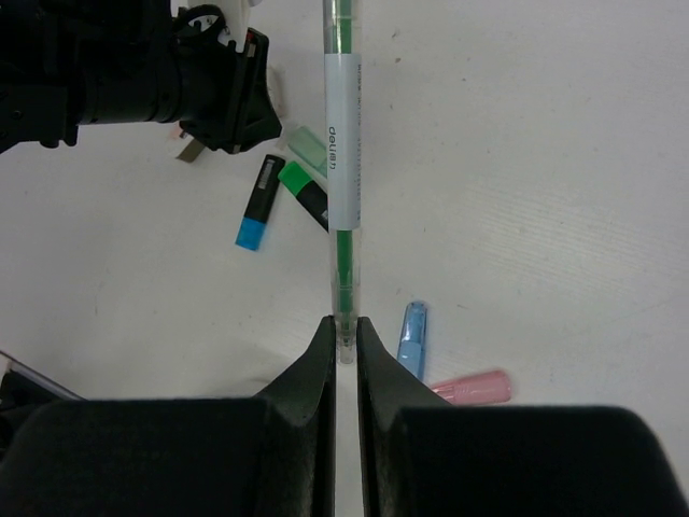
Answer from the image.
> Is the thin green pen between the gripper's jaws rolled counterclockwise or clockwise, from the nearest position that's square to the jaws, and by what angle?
CCW by 1 deg
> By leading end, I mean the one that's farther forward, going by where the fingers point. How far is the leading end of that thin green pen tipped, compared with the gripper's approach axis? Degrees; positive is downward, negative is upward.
-63
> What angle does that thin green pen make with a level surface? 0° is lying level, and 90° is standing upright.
24 deg
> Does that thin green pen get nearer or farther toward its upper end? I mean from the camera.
nearer
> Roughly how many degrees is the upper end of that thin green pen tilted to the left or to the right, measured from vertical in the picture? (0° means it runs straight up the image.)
left by 1 deg
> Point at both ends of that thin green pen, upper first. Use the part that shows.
(x=341, y=0) and (x=347, y=362)
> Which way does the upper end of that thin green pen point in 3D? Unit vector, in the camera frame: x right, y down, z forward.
[-0.02, -0.92, -0.38]
